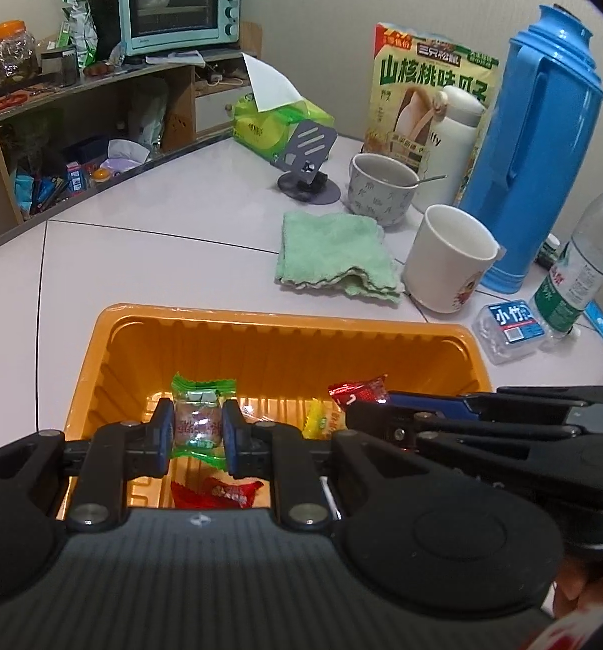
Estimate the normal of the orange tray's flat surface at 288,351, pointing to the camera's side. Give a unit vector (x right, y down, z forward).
[0.13, 0.59, -0.79]
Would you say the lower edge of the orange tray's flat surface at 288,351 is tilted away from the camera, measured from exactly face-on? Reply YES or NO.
YES
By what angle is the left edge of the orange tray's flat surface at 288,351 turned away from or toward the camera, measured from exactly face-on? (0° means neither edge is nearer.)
8 degrees toward.
